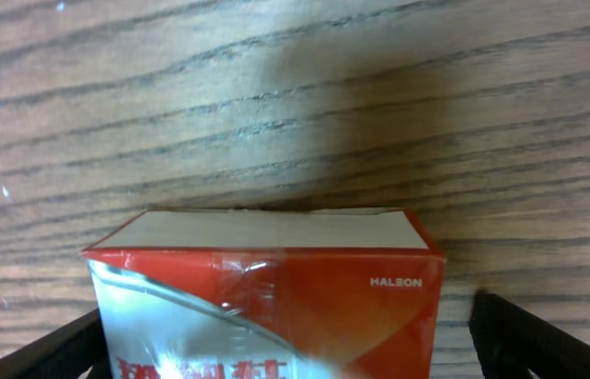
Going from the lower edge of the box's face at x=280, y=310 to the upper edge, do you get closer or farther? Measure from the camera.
Closer.
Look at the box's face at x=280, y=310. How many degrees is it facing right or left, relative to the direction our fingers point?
2 deg left.
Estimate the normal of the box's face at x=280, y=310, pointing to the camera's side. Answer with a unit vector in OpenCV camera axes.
[-0.07, 0.23, -0.97]
